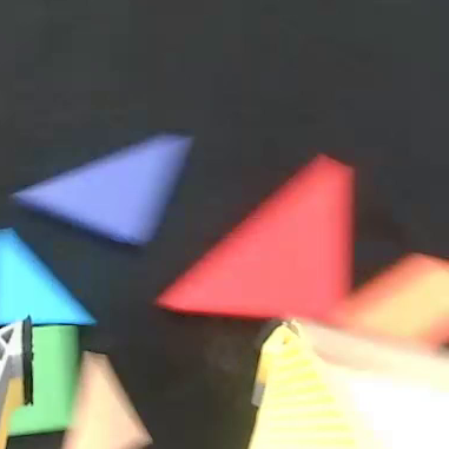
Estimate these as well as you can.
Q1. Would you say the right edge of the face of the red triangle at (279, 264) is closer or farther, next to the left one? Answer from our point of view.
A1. farther

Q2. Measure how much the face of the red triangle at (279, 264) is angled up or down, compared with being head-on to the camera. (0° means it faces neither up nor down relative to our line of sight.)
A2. up by 14 deg

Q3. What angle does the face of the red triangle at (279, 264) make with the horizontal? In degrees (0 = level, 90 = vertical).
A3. 2 deg

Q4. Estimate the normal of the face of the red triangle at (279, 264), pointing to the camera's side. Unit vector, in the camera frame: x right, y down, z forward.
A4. x=0.38, y=-0.28, z=-0.88

